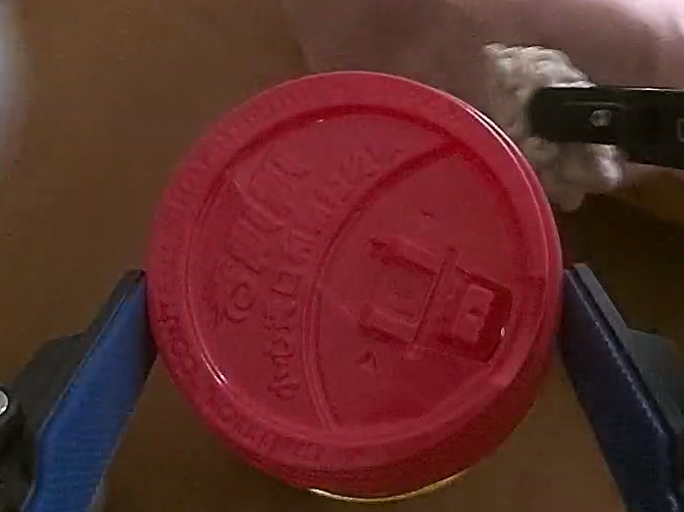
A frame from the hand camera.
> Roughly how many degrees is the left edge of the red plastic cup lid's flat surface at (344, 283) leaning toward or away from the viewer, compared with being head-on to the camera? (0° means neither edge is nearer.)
4° away
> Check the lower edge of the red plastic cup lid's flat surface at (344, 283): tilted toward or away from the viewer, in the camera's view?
toward
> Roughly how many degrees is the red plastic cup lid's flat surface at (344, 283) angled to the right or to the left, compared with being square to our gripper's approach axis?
5° left
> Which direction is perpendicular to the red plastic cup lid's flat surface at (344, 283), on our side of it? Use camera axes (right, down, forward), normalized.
x=-0.07, y=-0.19, z=-0.98
